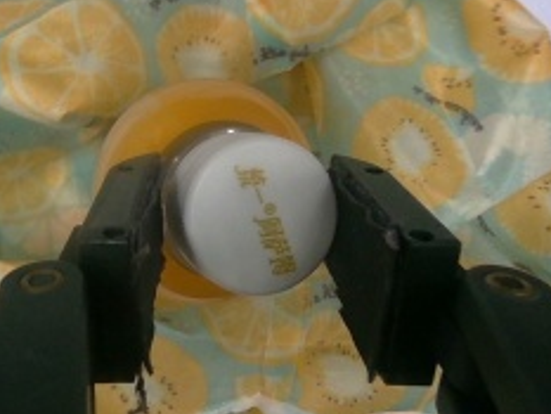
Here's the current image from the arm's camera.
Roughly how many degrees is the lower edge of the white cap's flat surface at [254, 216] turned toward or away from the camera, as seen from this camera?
0 degrees
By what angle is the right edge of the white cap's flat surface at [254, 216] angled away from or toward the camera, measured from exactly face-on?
away by 15 degrees
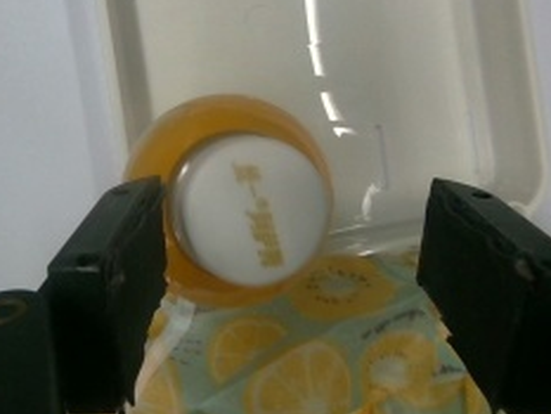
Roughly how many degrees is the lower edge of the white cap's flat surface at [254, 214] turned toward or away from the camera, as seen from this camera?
away by 7 degrees
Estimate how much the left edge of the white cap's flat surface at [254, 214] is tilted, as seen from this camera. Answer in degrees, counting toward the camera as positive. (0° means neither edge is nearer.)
7
